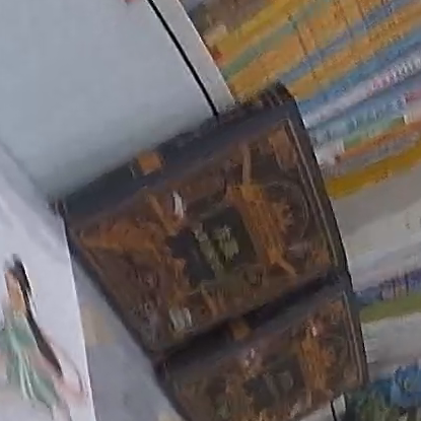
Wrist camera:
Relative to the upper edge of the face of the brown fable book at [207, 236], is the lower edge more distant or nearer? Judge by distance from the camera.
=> More distant
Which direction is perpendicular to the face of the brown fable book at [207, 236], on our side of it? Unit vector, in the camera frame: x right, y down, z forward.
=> x=0.28, y=0.56, z=-0.78
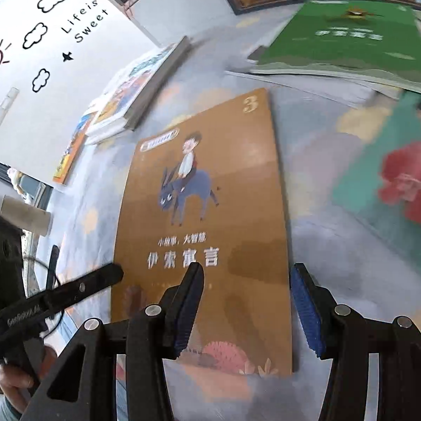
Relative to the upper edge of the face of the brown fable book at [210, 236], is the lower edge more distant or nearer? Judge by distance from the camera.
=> Nearer
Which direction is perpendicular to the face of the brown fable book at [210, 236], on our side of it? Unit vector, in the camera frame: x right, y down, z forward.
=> x=-0.55, y=-0.32, z=-0.77
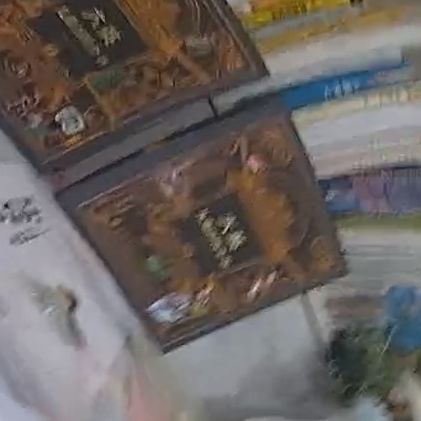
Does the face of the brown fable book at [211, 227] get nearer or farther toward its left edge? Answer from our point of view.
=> Nearer
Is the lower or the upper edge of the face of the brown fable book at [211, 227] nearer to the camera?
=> Upper
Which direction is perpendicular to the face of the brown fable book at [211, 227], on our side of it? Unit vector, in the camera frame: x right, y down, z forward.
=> x=0.29, y=0.29, z=-0.91
